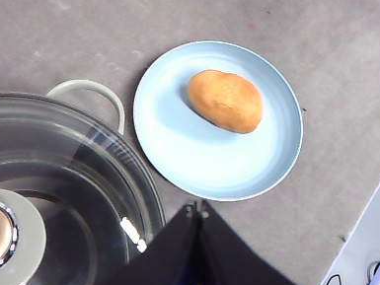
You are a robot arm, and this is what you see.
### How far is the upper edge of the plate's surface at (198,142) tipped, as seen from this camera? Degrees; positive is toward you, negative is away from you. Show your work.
Normal (right, down, forward): (0.18, -0.32, -0.93)
Result: -19

